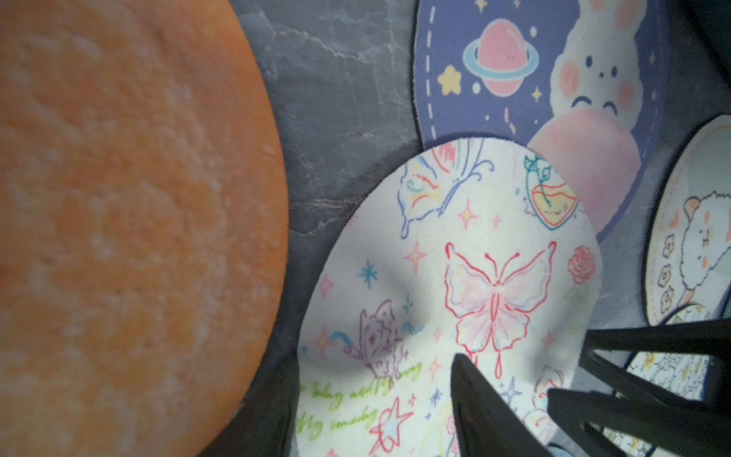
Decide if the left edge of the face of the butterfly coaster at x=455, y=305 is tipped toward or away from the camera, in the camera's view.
toward
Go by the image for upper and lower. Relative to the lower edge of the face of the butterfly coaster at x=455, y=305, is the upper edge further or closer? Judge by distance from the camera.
closer
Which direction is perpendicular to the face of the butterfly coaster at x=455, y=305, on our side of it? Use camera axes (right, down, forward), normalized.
x=0.37, y=0.18, z=-0.91
